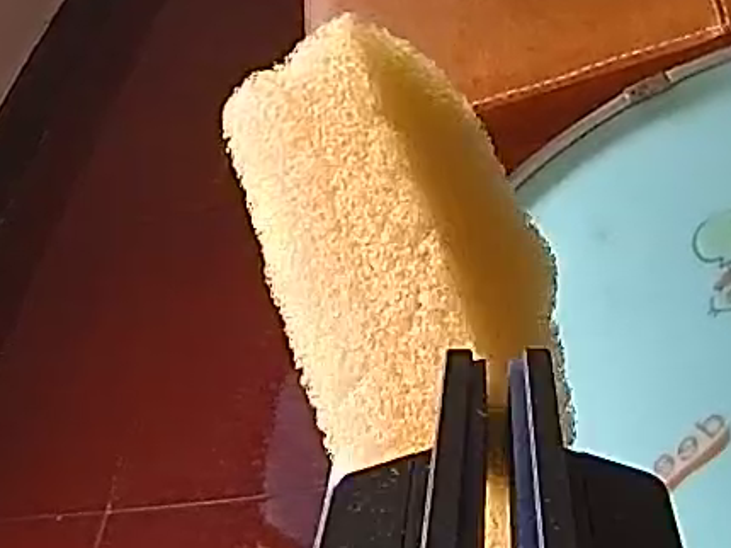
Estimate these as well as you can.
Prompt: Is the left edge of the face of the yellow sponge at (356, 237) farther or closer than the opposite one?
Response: Farther.

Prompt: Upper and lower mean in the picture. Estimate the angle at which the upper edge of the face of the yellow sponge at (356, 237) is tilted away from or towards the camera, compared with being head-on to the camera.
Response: 13 degrees away from the camera.

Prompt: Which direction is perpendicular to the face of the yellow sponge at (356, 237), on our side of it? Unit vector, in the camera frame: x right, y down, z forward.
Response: [-0.52, -0.17, -0.84]

